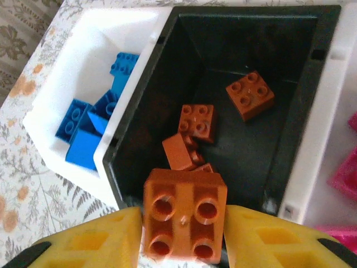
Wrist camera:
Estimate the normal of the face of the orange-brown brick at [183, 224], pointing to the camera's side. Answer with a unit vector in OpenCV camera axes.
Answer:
(-0.10, 0.09, -0.99)
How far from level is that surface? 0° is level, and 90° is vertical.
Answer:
30 deg
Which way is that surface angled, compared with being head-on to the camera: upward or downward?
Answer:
downward
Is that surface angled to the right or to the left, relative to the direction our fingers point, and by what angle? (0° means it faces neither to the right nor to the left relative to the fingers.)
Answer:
6 deg to the left
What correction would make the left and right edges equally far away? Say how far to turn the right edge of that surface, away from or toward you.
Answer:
turn it 5 deg away from me
